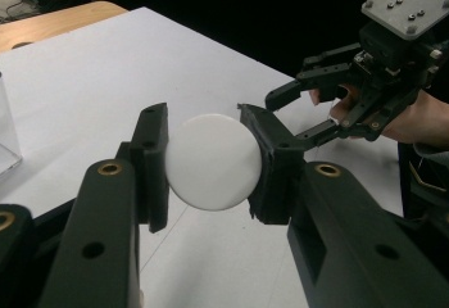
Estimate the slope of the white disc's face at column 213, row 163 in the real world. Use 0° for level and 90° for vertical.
40°
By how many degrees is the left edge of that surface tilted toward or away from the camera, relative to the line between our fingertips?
0°
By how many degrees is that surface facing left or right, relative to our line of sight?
right by 6°
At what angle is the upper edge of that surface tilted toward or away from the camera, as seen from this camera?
away from the camera by 4°
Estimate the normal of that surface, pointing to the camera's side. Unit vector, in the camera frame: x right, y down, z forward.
[0.14, -0.10, -0.99]
